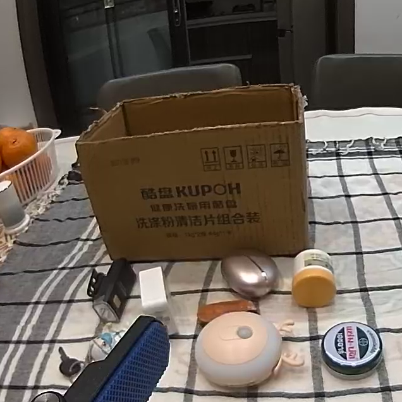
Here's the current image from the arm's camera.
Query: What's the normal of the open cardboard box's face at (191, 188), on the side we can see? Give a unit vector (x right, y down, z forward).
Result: x=-0.18, y=0.53, z=-0.83
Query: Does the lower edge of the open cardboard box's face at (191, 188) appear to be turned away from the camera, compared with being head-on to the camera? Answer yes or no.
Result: yes
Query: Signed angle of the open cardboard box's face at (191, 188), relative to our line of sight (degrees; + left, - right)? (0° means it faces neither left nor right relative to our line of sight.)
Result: 14
